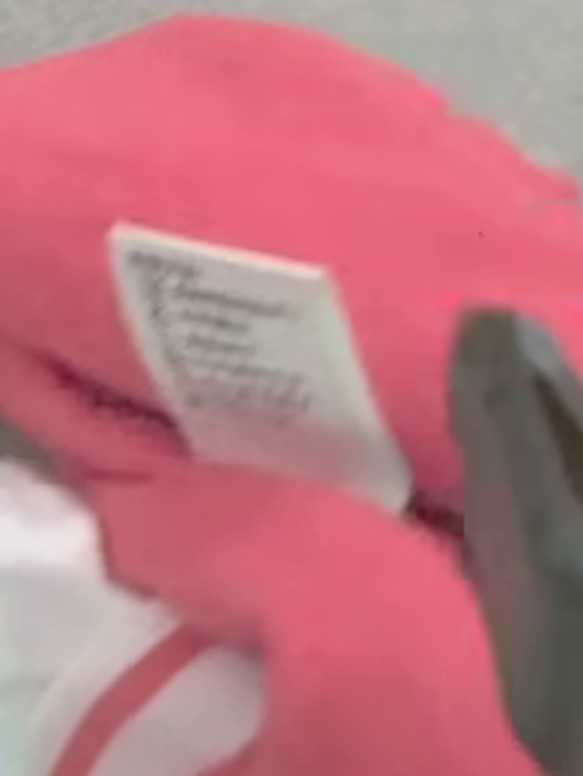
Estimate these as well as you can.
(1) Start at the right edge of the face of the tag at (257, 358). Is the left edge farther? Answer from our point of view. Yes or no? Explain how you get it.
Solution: Normal (right, down, forward): [-0.43, 0.38, -0.82]
Result: yes
